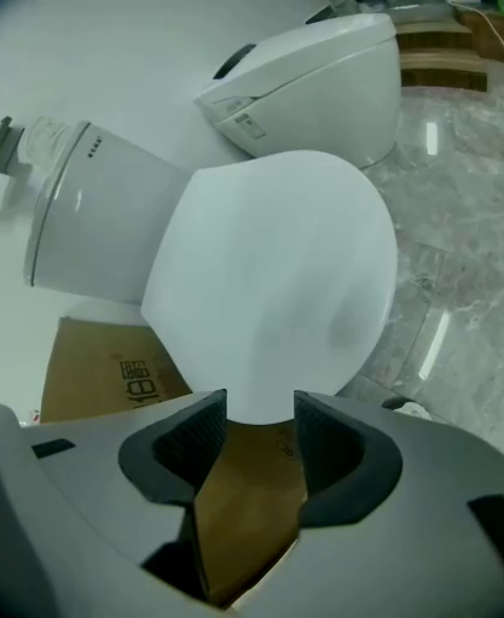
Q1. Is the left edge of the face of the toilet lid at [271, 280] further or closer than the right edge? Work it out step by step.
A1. Normal (right, down, forward): x=-0.61, y=-0.11, z=-0.79
Result: further

